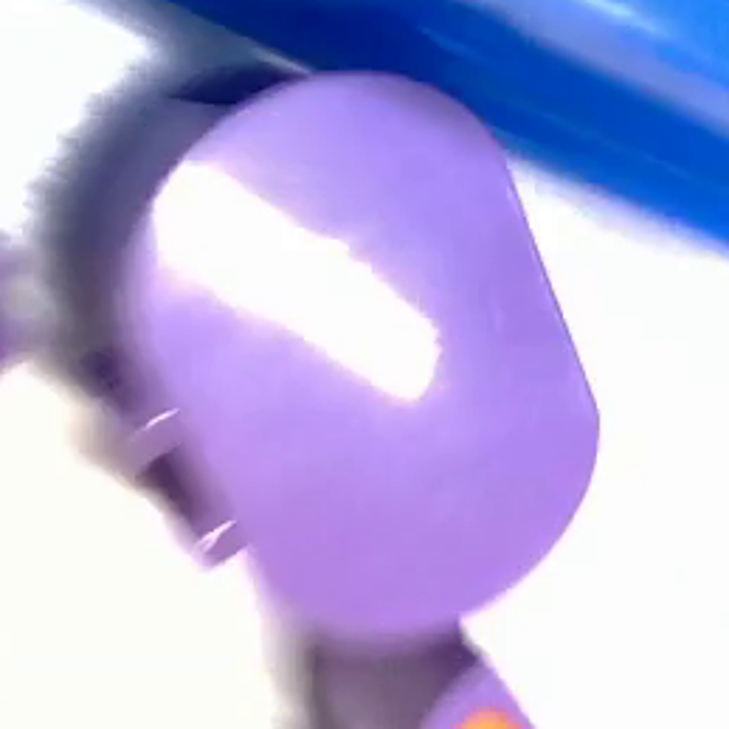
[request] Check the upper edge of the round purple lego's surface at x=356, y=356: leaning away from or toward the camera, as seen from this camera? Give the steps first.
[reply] Normal (right, down, forward): [0.36, 0.25, -0.90]
Result: toward the camera
